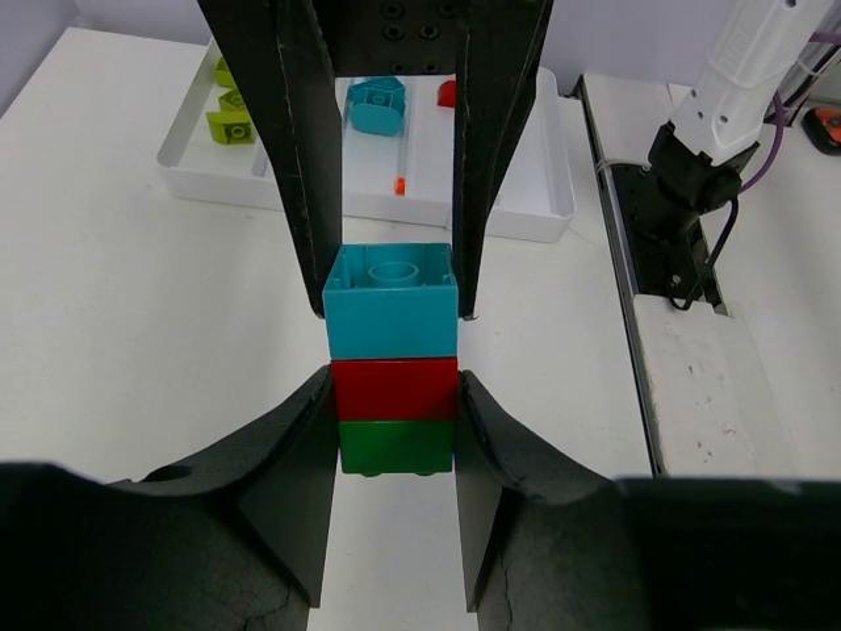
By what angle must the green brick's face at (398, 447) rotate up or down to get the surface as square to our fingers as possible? turn it 21 degrees down
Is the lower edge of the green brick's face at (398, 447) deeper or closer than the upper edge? deeper
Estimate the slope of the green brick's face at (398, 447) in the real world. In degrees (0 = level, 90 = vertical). 61 degrees
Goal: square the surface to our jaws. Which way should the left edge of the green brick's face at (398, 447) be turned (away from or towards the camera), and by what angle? turn it 1 degree away from the camera
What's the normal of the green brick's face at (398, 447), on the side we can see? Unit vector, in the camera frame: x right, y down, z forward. x=0.01, y=0.49, z=-0.87
